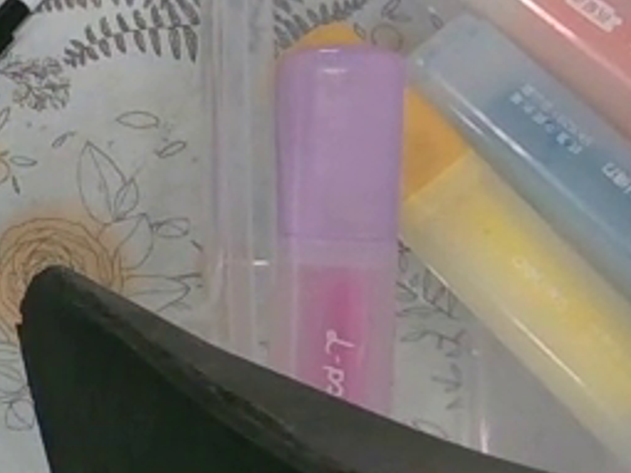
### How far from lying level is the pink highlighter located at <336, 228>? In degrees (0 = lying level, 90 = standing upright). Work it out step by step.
Ends: upper <342, 48>; lower <330, 409>
Axis, lower to upper (right, down, forward): x=0.04, y=-0.99, z=-0.12
Up: x=0.29, y=-0.11, z=-0.95
Result: 14°.

